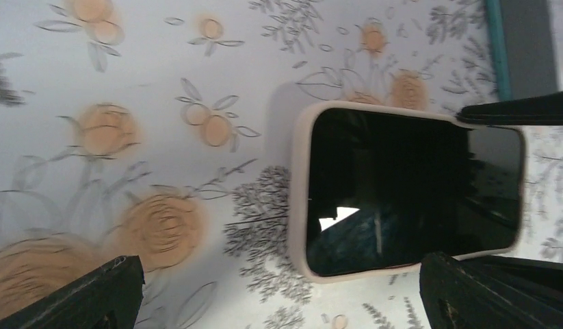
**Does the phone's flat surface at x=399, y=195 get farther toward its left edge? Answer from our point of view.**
no

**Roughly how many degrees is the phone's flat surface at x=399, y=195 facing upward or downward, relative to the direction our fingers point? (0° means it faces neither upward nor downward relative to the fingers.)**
up by 21 degrees

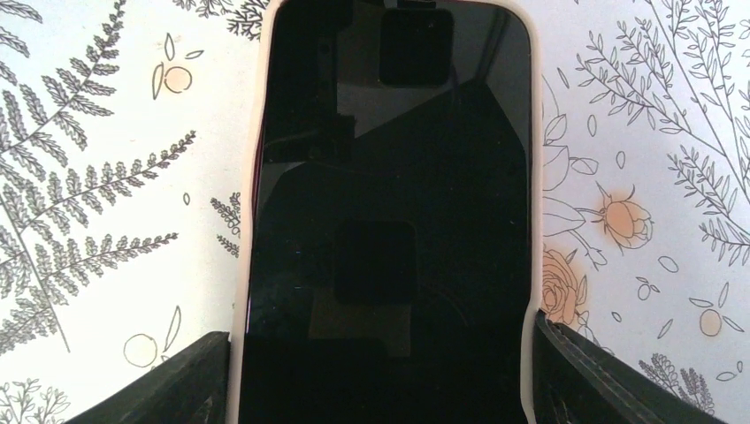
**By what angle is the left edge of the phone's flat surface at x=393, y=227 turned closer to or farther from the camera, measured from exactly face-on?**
closer by 7 degrees

